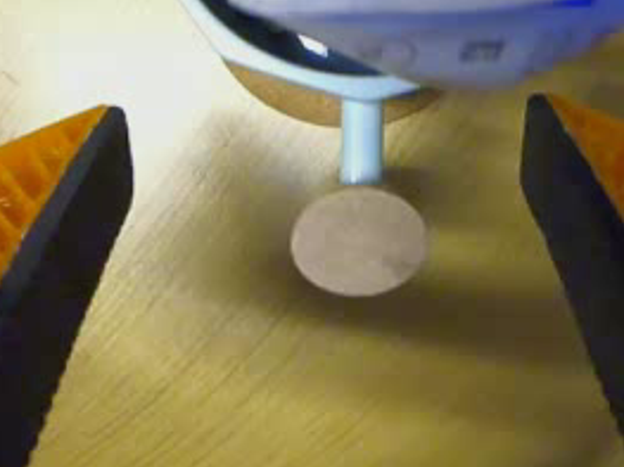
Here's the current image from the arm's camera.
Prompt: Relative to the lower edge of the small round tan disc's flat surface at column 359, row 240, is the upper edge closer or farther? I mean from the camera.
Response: Closer.

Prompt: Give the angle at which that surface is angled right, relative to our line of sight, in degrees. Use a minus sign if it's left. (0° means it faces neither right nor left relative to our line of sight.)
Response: 0

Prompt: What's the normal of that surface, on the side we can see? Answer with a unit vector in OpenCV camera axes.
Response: (-0.05, 0.18, -0.98)

